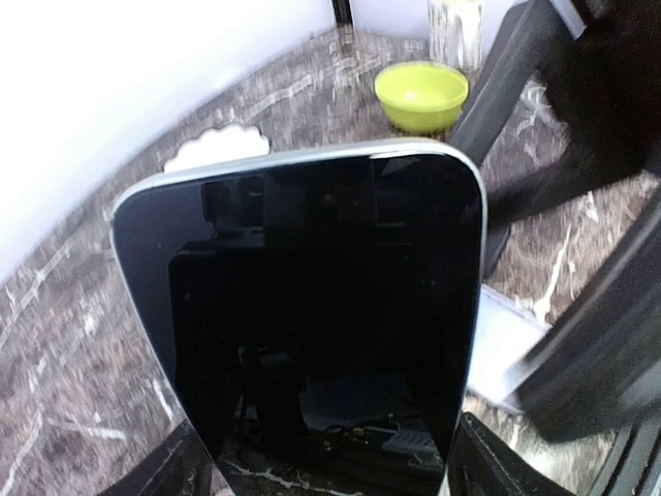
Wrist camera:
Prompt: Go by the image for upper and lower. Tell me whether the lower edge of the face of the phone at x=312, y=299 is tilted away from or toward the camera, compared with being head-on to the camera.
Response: away

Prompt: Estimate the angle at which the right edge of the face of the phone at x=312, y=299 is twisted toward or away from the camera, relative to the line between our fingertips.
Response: 0°

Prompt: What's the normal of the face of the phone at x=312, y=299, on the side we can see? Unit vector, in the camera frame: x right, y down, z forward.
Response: (0.02, 0.39, -0.92)

